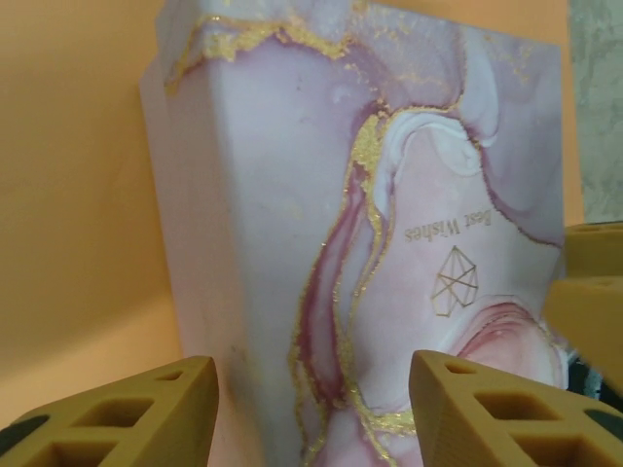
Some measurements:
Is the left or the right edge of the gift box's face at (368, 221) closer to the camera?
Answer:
left
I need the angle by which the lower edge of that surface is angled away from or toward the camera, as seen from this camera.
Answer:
2° away
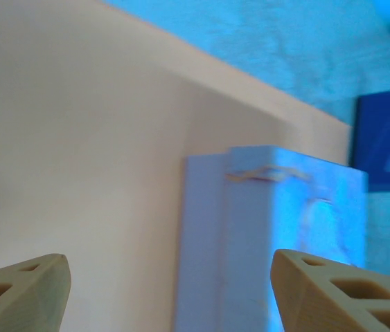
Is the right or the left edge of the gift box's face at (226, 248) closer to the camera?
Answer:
right
